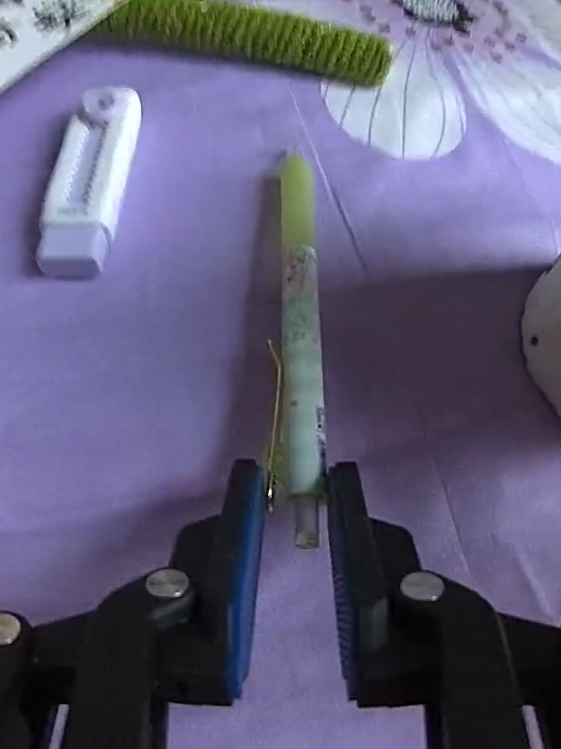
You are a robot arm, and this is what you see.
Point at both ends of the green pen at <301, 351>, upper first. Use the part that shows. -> <294, 154> and <308, 547>
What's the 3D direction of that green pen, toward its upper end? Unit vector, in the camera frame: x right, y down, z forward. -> [-0.02, -0.91, 0.41]
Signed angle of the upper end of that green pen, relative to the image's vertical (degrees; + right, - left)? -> -2
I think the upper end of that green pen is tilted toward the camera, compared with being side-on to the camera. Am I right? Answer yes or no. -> no
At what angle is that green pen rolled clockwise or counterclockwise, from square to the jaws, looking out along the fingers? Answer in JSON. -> {"direction": "counterclockwise", "degrees": 3}
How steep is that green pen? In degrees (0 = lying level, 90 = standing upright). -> 3 degrees
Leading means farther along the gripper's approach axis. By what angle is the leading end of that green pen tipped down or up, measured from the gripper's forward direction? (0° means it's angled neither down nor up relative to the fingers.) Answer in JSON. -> {"direction": "up", "degrees": 47}
